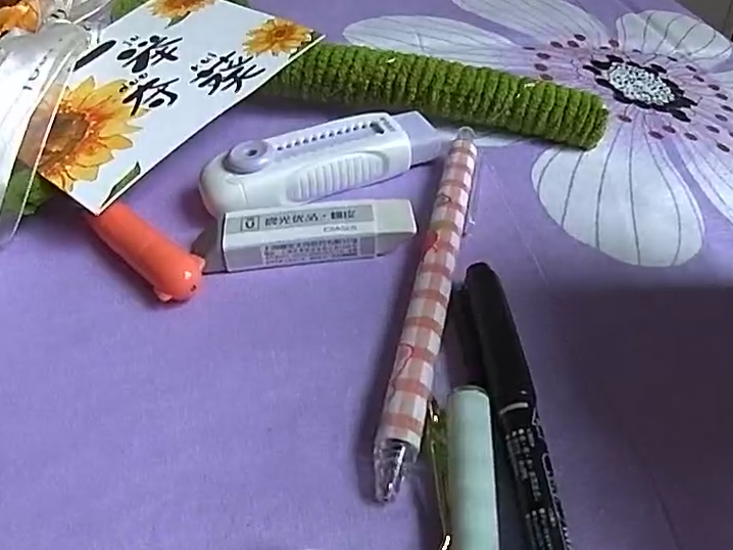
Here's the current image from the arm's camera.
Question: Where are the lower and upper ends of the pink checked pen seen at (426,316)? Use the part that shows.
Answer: (384,503) and (469,130)

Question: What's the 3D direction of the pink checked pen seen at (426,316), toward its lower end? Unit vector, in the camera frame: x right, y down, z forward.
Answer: x=-0.23, y=0.71, z=-0.66

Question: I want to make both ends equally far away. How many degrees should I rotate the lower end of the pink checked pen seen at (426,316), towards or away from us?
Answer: turn it 44 degrees away from us

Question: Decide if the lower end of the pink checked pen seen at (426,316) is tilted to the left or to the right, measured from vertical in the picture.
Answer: left

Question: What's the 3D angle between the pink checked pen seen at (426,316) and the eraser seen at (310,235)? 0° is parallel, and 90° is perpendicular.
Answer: 70 degrees

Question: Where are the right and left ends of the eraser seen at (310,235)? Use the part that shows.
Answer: (416,225) and (204,248)

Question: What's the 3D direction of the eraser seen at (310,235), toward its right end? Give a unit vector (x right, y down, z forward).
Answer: x=0.99, y=-0.09, z=0.08

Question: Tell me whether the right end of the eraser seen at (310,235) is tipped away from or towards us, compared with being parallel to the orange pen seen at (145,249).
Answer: away

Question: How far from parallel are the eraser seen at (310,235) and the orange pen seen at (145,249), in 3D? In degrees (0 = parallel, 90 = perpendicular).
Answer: 49 degrees

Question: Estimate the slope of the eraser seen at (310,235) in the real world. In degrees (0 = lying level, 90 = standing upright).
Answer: 1 degree

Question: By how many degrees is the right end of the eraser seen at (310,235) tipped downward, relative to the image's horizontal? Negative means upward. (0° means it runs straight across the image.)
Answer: -6

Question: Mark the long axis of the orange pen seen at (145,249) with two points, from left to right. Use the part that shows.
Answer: (94,207) and (196,292)

